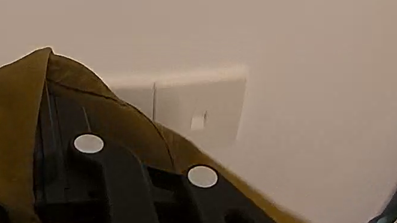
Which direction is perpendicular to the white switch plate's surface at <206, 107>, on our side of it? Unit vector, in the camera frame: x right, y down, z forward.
x=0.22, y=0.57, z=-0.79

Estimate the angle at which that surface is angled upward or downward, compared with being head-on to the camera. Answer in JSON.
{"direction": "down", "degrees": 36}

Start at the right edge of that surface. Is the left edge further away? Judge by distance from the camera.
no

